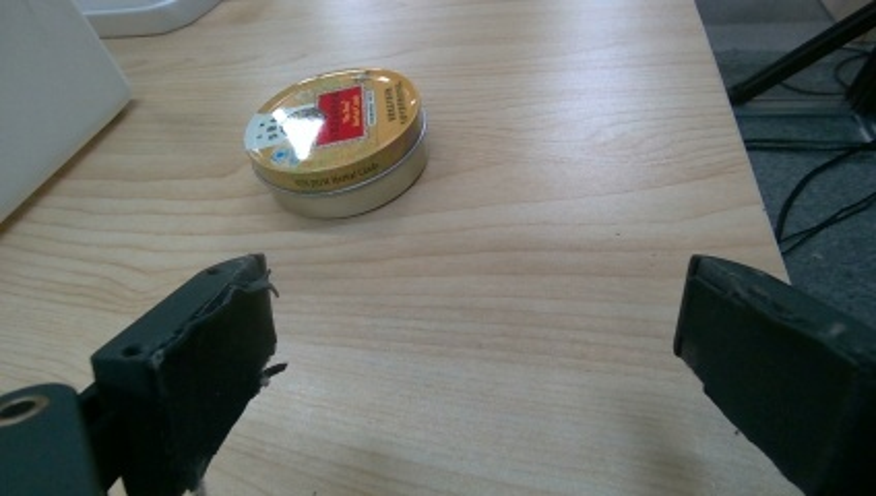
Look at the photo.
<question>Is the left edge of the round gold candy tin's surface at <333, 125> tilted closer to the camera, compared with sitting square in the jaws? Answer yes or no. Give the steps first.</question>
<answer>Normal (right, down, forward): (-0.14, -0.62, -0.77)
Line between the fingertips: (1.00, 0.01, 0.01)
Result: no</answer>
